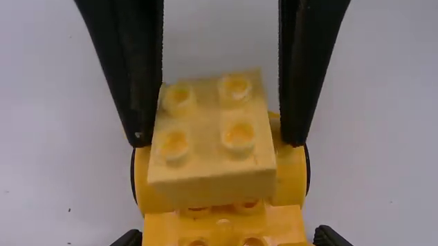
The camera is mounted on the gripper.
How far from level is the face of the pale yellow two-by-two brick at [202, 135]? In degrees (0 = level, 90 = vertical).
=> 8 degrees
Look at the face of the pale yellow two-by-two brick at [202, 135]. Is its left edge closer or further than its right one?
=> Further
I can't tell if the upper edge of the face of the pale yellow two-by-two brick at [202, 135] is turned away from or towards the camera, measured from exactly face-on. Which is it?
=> Away
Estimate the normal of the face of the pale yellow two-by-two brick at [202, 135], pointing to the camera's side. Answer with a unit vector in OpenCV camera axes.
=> (-0.15, -0.55, -0.82)
